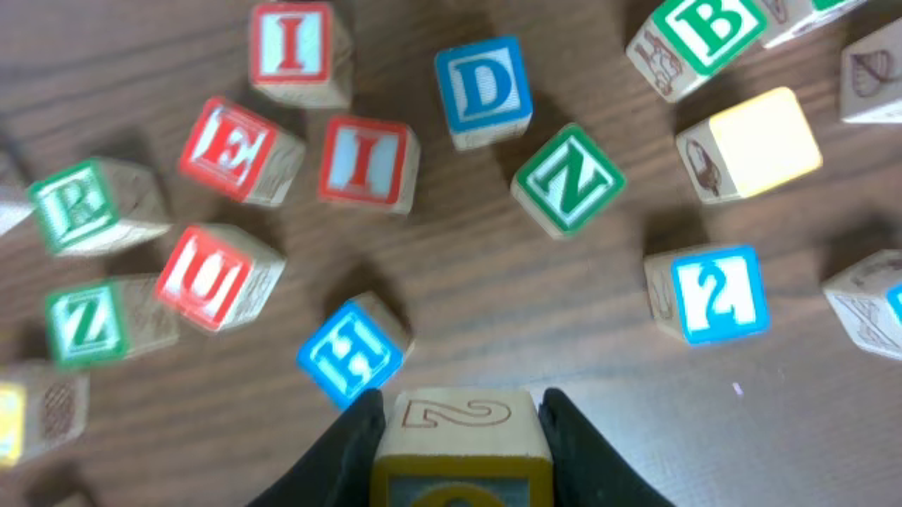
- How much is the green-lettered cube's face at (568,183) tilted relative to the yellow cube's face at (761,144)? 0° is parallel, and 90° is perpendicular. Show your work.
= Normal (right, down, forward): (-0.06, 0.02, -1.00)
Other normal: (-0.07, 0.04, -1.00)
Result: 1 degree
